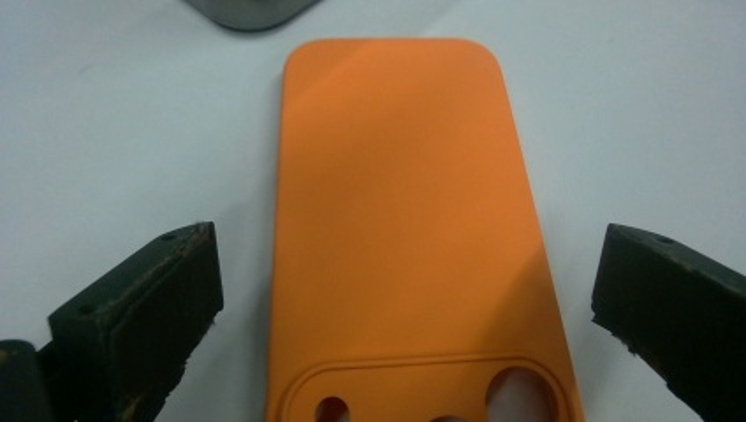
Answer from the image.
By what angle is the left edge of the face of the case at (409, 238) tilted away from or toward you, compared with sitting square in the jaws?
2° toward me

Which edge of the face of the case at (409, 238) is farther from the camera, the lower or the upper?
the upper edge

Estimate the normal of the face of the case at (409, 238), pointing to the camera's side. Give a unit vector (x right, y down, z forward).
x=0.04, y=-0.41, z=-0.91

